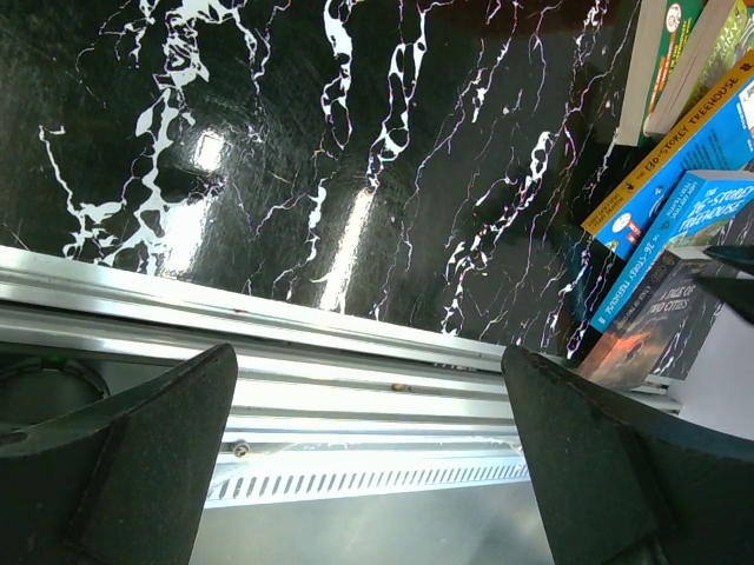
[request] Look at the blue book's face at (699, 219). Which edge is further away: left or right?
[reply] right
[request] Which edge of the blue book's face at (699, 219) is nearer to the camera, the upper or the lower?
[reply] upper
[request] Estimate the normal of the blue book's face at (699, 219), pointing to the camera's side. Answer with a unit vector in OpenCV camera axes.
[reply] (0.45, 0.61, -0.66)
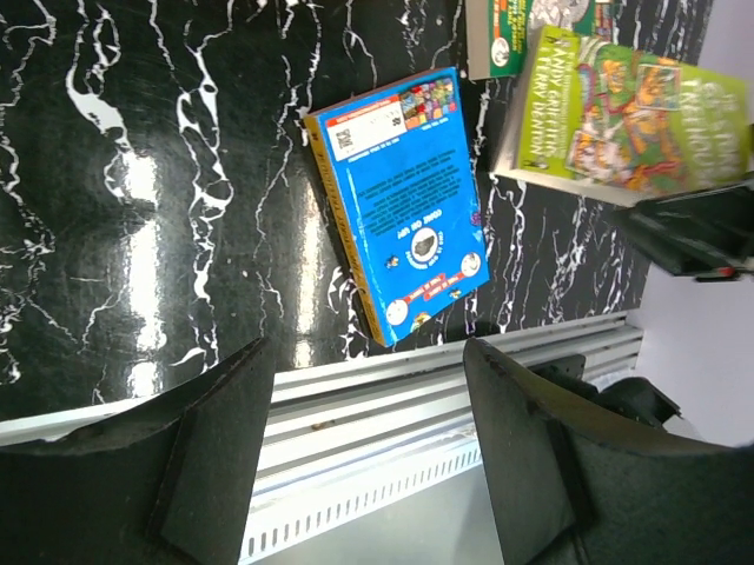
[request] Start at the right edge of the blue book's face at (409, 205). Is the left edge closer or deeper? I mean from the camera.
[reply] closer
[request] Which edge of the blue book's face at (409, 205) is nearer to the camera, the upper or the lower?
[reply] upper
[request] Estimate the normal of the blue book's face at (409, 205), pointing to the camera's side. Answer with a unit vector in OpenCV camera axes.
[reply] (0.58, 0.25, -0.77)
